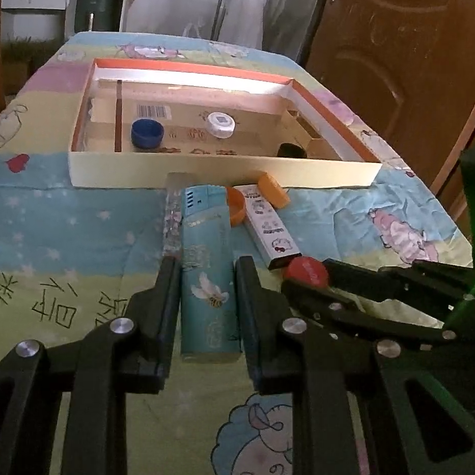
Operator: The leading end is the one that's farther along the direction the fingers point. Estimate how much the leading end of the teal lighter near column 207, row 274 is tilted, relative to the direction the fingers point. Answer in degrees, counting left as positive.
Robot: 4
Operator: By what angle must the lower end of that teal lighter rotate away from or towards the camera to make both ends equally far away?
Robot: turn it away from the camera by 27 deg
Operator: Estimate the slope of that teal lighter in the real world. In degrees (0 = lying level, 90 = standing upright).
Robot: 9 deg
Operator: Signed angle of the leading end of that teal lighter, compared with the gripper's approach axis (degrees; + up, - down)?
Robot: 33
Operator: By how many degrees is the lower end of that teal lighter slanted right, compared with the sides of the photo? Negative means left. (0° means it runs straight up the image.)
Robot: 4
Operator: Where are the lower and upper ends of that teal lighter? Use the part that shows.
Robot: column 214, row 361 and column 201, row 185
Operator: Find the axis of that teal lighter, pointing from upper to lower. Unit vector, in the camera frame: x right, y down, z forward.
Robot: (0.12, 0.85, -0.52)
